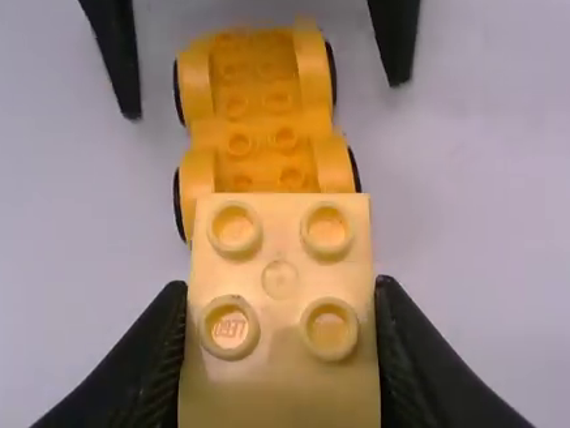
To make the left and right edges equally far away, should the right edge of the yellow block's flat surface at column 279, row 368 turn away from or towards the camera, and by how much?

turn it away from the camera by 2°

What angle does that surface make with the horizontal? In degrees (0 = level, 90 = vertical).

7°

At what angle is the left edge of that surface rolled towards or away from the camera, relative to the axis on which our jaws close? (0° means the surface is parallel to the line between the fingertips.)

away by 2°

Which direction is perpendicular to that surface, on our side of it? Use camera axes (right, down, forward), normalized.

(-0.03, -0.25, -0.97)

